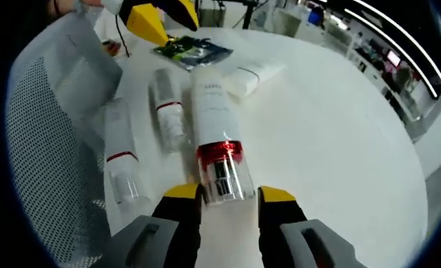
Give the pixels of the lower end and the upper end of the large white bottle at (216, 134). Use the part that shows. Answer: (230, 202) and (205, 66)
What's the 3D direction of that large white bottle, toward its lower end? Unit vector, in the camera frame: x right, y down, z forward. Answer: (0.17, 0.87, -0.47)
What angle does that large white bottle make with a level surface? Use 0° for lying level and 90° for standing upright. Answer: 4°
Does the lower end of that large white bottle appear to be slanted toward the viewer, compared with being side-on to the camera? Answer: yes
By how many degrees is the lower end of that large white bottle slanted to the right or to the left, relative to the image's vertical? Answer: 11° right
